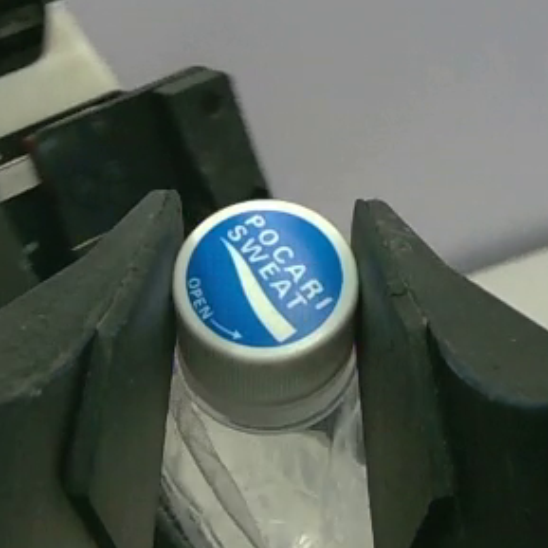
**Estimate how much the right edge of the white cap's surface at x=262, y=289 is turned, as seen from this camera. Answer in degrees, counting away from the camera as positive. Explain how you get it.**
Normal (right, down, forward): [-0.04, -0.41, -0.91]
Result: -3

